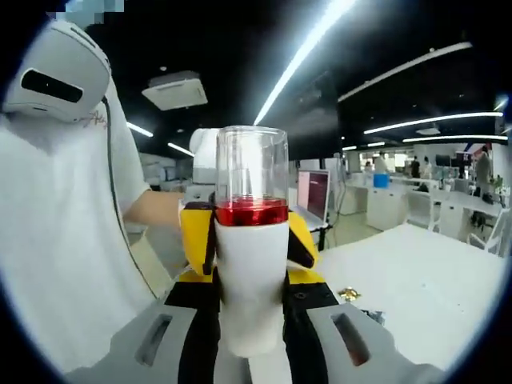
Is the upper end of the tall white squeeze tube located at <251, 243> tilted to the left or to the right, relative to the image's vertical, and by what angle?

right by 1°

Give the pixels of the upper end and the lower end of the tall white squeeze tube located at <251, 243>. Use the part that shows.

<253, 126> and <250, 357>

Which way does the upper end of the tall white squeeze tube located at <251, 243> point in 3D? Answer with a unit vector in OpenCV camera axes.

(0.01, -1.00, -0.06)

